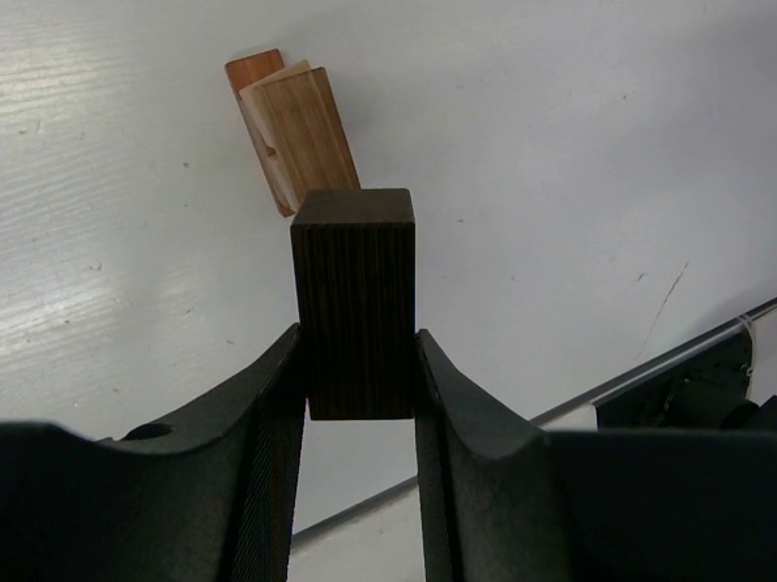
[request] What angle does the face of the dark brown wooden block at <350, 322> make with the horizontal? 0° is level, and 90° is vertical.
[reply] 18°
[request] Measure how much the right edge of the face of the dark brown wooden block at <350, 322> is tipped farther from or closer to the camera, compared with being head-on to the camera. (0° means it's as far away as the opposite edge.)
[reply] 1° farther
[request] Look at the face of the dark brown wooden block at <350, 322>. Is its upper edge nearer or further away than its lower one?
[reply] Nearer
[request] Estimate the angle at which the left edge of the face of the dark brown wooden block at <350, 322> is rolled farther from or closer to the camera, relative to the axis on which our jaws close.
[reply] 5° closer
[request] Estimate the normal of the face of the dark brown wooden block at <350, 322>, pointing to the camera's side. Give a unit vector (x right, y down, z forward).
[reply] x=0.09, y=0.43, z=-0.90
